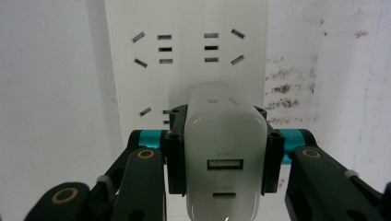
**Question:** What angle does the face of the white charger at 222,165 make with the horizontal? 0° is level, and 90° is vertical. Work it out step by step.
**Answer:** Normal (right, down, forward): [0.00, 0.29, -0.96]
Up: [-0.03, 0.25, -0.97]
Result: 3 degrees

